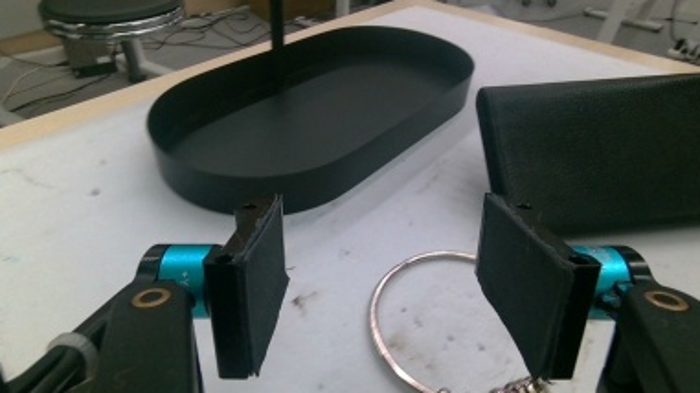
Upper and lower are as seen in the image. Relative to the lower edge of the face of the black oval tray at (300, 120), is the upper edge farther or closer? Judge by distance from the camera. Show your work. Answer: Normal (right, down, forward): (0.06, -0.77, -0.64)
Result: Farther.
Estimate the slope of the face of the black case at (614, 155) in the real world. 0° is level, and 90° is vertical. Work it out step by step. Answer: Normal (right, down, forward): (0.06, -0.18, -0.98)
Up: (0.05, -0.77, -0.63)
Result: 40 degrees.
